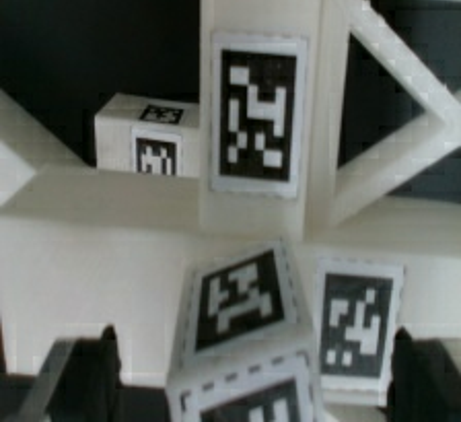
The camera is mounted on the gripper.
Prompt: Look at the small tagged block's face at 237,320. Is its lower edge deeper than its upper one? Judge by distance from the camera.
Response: No

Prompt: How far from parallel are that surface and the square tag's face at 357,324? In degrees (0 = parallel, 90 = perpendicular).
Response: 89°

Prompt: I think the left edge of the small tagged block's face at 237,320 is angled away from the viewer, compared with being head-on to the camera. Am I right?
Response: Yes

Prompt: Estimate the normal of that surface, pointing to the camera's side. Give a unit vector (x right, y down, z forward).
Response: [-0.23, -0.91, -0.34]

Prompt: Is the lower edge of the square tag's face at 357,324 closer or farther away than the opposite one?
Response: Farther away

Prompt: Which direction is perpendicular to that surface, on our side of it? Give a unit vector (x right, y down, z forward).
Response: [-0.03, 0.34, -0.94]

